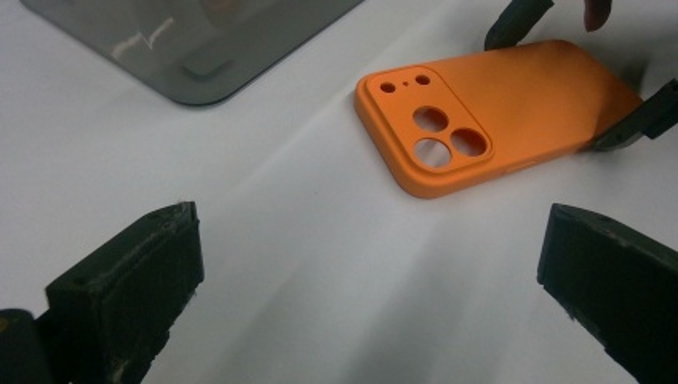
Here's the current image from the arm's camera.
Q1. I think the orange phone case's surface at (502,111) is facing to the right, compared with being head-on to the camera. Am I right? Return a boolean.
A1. True

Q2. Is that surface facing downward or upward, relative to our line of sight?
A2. Upward.

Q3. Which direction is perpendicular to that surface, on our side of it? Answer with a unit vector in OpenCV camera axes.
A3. [0.10, -0.52, -0.85]

